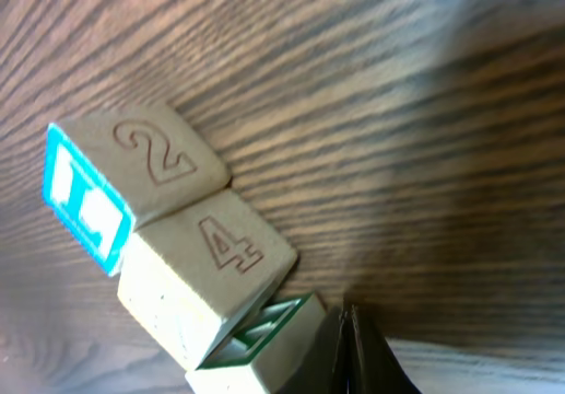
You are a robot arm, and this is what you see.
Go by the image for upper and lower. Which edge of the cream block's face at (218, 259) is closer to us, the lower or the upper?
Lower
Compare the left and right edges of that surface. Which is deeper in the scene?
Right
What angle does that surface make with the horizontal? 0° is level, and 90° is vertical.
89°
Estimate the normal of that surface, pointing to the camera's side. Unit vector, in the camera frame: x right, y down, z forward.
[0.40, -0.63, -0.67]
